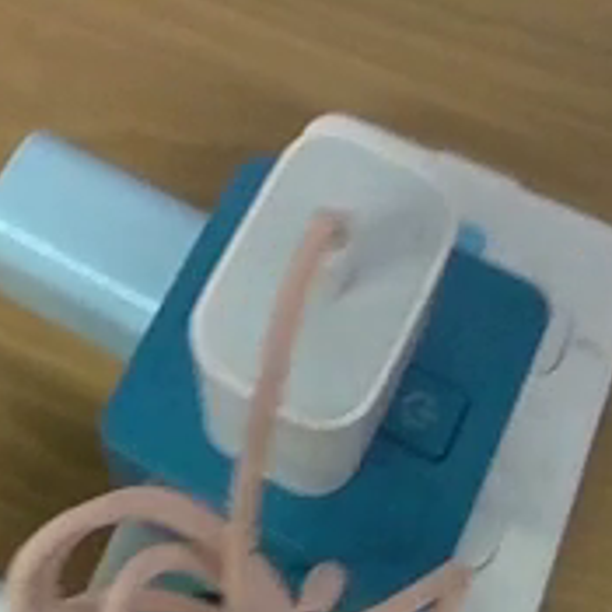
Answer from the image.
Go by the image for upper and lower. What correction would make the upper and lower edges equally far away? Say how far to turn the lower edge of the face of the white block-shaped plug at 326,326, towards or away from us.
Turn it 14° away from us.

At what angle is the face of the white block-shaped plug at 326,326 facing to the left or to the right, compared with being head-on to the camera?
2° to the right.

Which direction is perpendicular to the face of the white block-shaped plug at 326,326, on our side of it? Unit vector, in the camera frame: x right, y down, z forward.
(0.03, -0.26, -0.97)

